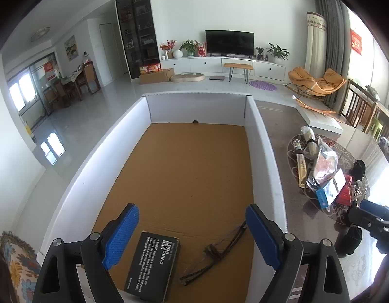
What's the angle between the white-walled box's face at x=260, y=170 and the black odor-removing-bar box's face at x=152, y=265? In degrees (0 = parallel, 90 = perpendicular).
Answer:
87°
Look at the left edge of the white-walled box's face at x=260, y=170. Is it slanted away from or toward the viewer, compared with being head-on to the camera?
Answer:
away from the viewer
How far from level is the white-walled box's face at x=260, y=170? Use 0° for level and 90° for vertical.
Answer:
87°
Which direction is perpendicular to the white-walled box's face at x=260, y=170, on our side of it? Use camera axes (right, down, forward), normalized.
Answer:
[-0.98, -0.03, 0.19]
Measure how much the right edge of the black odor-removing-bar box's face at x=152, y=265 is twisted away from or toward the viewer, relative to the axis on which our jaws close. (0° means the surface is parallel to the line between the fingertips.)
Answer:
toward the viewer by 4°
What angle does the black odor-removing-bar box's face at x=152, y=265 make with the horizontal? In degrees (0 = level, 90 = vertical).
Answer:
5°
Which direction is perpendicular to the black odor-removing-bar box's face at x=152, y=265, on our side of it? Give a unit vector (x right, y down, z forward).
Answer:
[-0.04, -0.78, -0.62]
